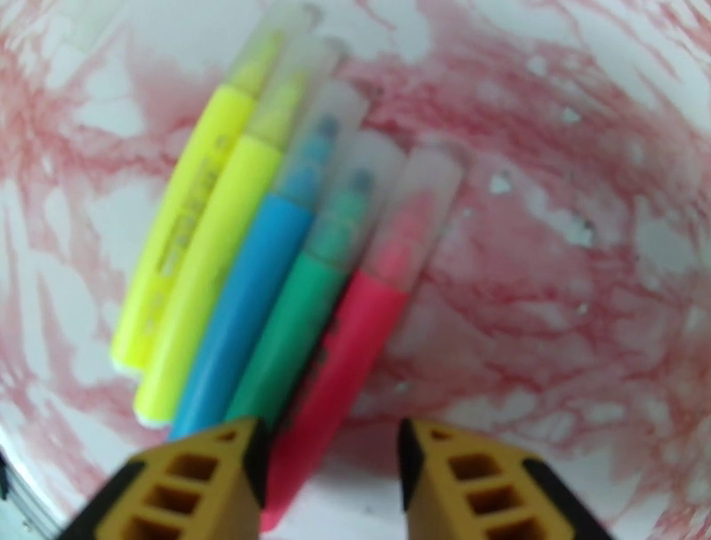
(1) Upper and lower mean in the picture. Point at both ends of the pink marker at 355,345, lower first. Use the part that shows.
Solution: 254,525 and 446,151
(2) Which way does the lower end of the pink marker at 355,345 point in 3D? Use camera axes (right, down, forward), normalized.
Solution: (-0.44, 0.90, -0.01)
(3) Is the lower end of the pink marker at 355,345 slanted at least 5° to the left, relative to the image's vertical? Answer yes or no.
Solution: yes
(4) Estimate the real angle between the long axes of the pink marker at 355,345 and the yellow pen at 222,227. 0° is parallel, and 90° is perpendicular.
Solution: 2°
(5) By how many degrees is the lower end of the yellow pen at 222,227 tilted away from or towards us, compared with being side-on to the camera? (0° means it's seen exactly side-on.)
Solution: away by 5°
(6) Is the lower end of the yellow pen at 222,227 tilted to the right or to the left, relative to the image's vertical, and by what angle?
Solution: left by 23°
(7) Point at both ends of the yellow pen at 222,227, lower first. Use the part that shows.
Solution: 152,428 and 320,36
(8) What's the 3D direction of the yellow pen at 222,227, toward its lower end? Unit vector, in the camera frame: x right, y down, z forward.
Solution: (-0.41, 0.91, 0.02)
